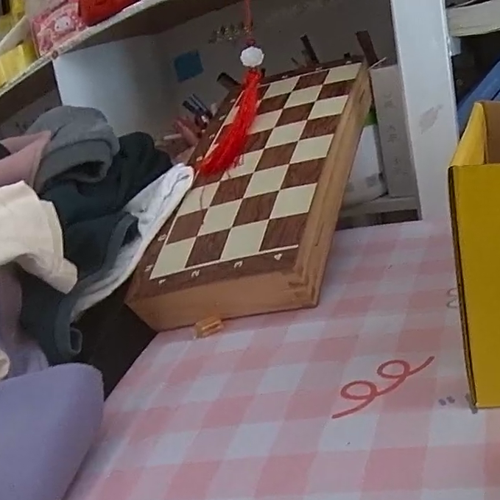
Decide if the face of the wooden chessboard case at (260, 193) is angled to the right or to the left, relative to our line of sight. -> left
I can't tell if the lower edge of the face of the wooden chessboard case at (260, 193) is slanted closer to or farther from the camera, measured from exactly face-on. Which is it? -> closer
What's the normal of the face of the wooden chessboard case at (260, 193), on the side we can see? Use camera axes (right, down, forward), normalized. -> [-0.43, -0.65, -0.63]
